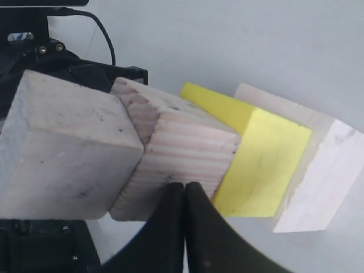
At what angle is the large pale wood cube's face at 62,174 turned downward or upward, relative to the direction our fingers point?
Down by 14 deg
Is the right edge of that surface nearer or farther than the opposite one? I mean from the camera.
Farther
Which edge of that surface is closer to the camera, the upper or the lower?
Upper
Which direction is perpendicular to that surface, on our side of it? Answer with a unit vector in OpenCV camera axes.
(0.49, 0.53, -0.70)
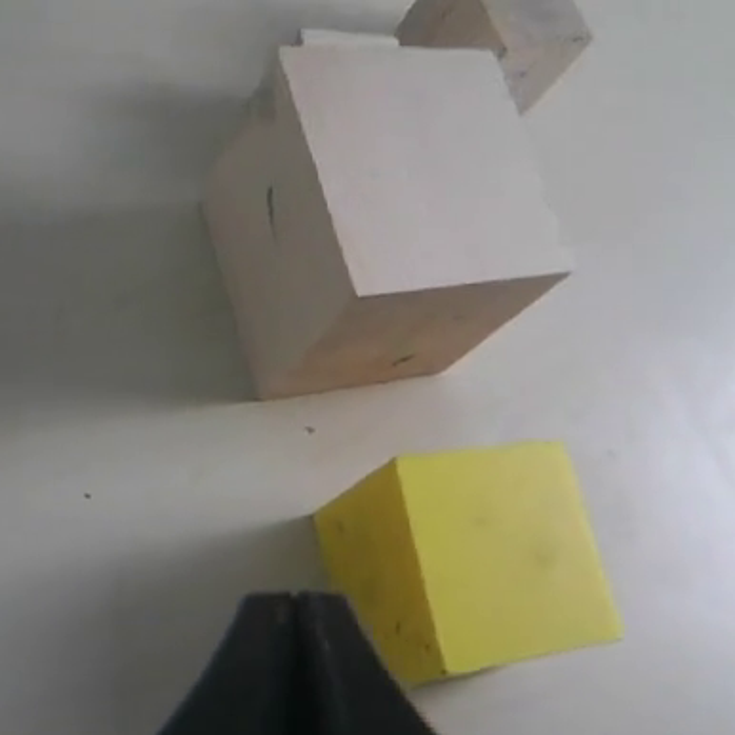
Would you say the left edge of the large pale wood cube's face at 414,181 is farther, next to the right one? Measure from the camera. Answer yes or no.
No
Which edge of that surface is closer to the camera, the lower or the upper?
Lower
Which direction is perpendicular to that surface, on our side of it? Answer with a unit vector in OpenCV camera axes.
(0.43, -0.38, -0.82)
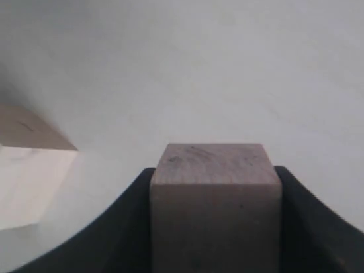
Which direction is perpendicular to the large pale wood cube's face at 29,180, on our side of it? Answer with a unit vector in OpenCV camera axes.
(0.76, 0.52, -0.39)
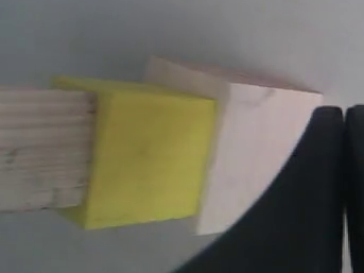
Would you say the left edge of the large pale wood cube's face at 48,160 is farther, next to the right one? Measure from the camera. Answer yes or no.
No
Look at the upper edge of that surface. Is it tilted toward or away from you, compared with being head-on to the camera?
Toward
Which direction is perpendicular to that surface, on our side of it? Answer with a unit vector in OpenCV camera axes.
(0.57, 0.24, -0.78)
